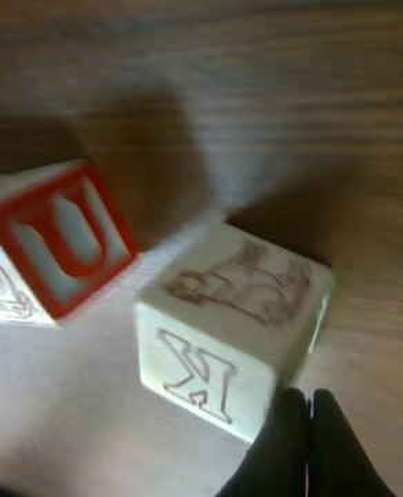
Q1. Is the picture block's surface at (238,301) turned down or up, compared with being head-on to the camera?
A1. up

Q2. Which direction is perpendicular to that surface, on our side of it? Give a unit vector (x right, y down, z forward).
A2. x=-0.05, y=-0.72, z=-0.69

